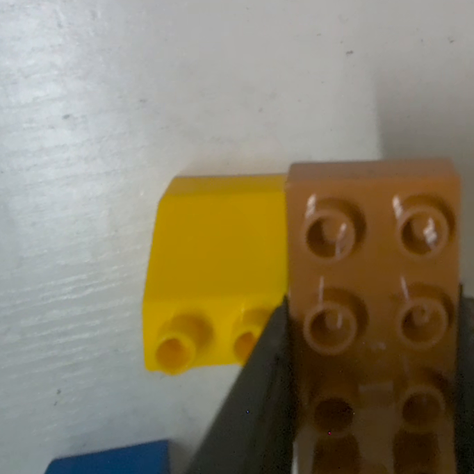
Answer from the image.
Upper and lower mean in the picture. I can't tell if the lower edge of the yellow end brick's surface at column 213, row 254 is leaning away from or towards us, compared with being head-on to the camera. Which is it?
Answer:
Towards us
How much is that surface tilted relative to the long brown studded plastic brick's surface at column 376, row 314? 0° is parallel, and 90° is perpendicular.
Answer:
52°
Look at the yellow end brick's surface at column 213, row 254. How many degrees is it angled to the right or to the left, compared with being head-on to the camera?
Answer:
7° to the left
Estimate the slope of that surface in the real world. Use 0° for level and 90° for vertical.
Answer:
56°
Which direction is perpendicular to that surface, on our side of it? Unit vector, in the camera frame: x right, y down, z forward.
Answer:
(-0.08, -0.47, -0.88)
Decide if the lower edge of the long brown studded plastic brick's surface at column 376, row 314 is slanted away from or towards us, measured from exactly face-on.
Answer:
Away from us
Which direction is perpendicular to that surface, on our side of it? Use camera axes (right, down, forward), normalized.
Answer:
(-0.27, 0.38, -0.88)
